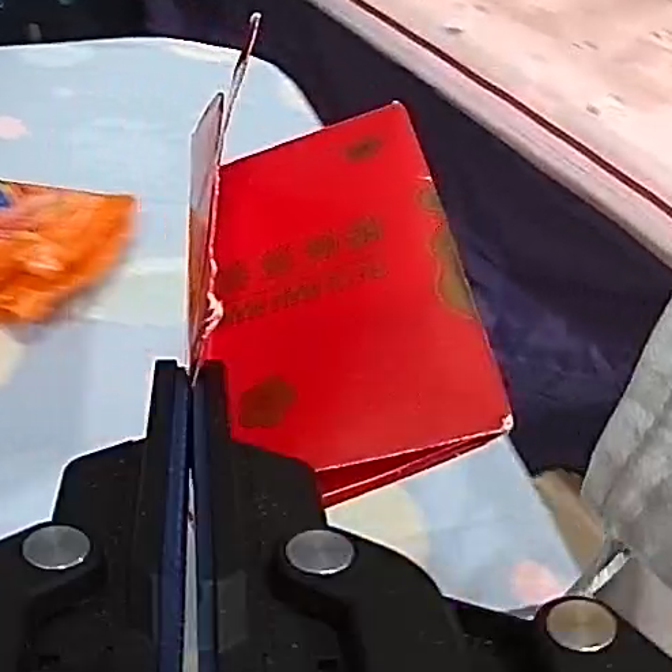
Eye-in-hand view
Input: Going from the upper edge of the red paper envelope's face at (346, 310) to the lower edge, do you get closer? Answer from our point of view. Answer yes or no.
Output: Yes.
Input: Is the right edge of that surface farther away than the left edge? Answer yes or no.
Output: No.
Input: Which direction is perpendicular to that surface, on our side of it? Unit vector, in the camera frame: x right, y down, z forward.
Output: x=-0.23, y=-0.51, z=-0.83
